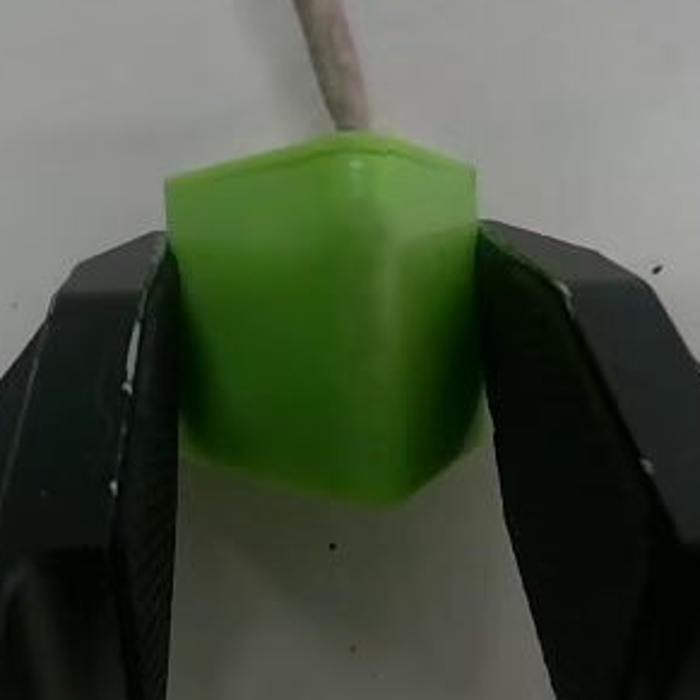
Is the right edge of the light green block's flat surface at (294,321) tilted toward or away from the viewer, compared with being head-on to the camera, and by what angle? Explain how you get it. Normal (right, down, forward): x=-0.47, y=0.10, z=-0.88
Result: 31° toward
